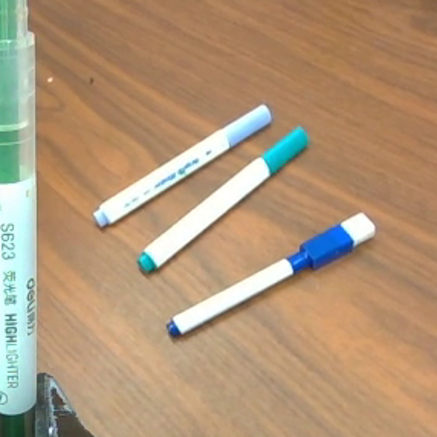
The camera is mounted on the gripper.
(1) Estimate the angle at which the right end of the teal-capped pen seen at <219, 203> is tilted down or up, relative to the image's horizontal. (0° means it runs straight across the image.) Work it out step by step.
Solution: Ends: right <306, 132>; left <141, 268>
Result: Up by 39°
